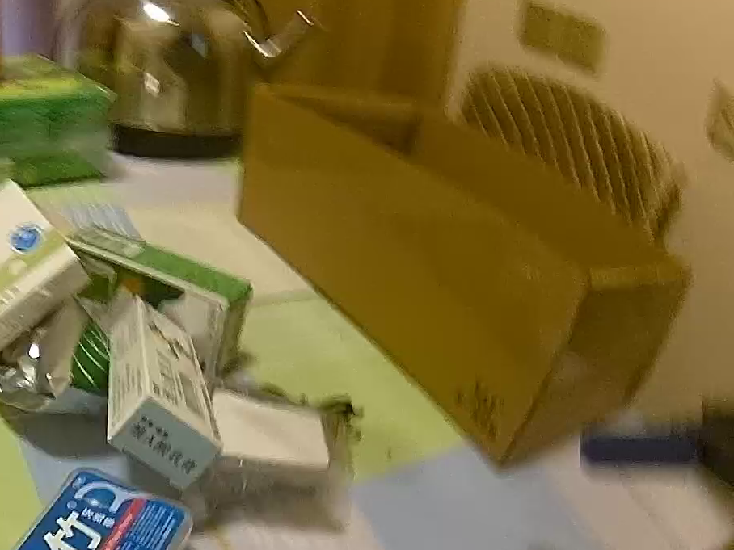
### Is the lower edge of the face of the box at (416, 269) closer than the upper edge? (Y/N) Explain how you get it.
Normal (right, down, forward): [-0.74, 0.12, -0.66]
Result: N

